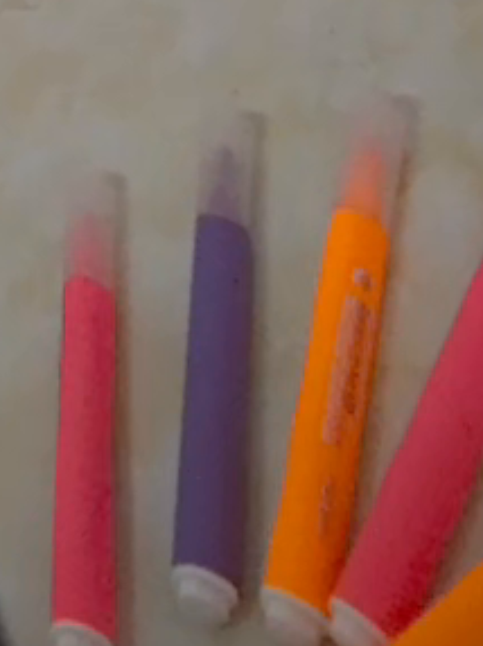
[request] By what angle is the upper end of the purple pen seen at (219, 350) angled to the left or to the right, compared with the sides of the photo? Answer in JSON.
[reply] {"direction": "right", "degrees": 3}
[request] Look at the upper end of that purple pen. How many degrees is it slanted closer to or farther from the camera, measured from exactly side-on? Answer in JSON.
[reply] {"direction": "farther", "degrees": 37}
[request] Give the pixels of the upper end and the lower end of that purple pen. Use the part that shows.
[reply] (231, 109) and (205, 620)
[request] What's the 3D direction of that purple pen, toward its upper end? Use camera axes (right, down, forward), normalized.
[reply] x=0.10, y=-0.79, z=0.61
